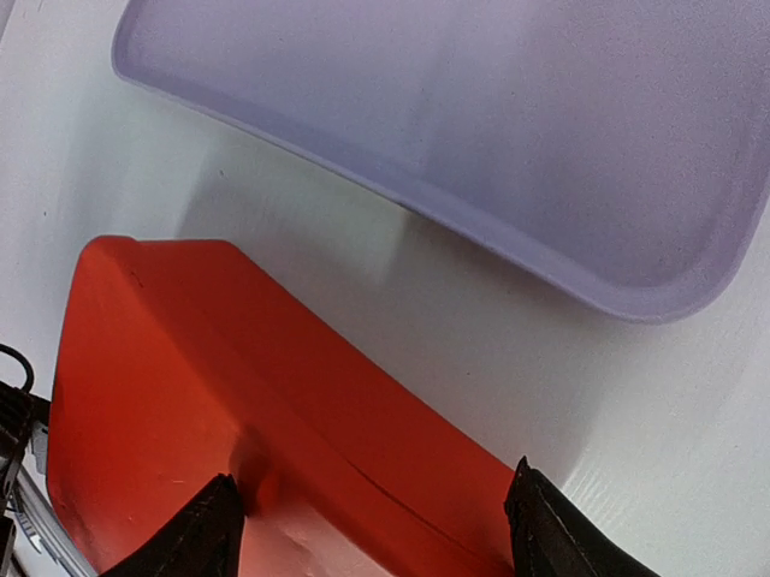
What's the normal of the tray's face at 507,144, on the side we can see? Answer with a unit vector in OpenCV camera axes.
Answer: x=-0.37, y=0.10, z=-0.93
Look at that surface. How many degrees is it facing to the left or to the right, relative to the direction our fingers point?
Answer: 24 degrees left
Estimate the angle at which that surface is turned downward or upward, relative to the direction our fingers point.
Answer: 20 degrees up
